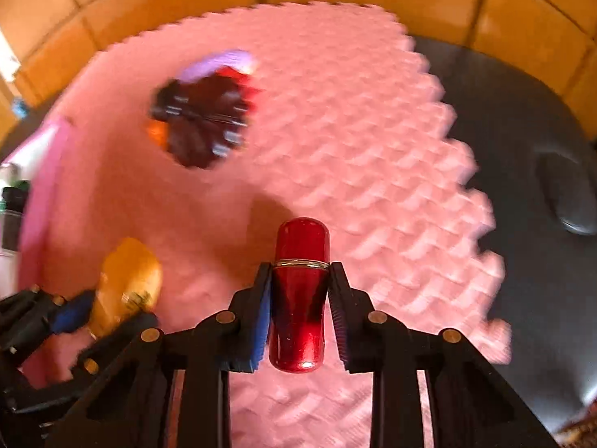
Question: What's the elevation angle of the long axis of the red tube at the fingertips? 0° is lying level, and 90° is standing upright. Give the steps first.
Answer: Ends: upper (305,217); lower (293,373)
Axis, lower to upper (right, down, forward): [0.08, -0.93, 0.37]
Up: [-0.06, -0.37, -0.93]
Result: 0 degrees

